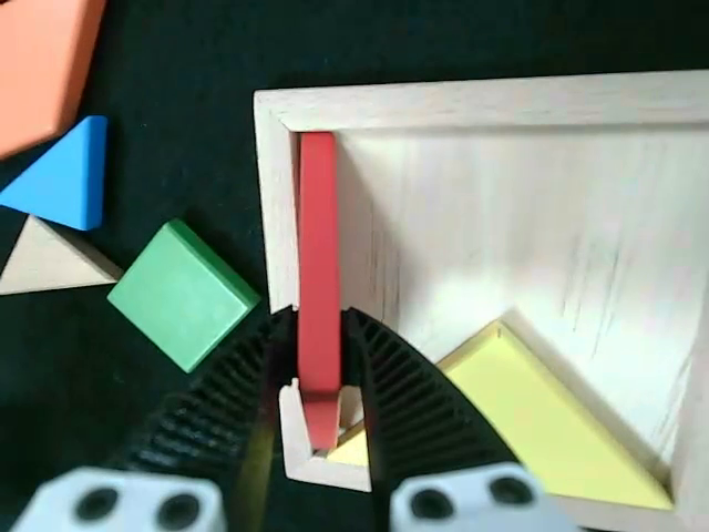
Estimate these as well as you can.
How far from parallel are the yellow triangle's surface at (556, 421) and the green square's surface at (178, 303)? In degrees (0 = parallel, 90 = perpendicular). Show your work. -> Normal (right, down, forward): x=-0.20, y=0.33, z=-0.92
Other normal: x=-0.19, y=0.29, z=-0.94
Result: 2°
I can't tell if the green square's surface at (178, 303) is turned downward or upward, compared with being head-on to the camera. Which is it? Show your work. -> Normal (right, down, forward): x=-0.19, y=0.29, z=-0.94
Result: down
